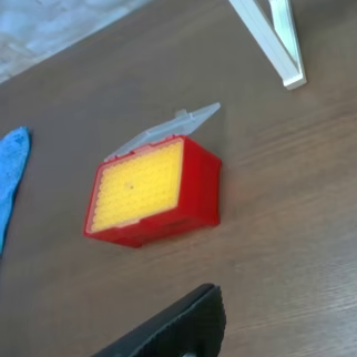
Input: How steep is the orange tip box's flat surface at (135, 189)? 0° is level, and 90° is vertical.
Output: 1 degree.
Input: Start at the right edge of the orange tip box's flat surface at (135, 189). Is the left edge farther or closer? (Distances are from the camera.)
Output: Farther.
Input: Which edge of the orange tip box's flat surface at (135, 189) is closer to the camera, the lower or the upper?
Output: The lower edge.
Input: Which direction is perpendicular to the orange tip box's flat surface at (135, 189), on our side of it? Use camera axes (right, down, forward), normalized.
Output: [-0.67, -0.39, -0.63]
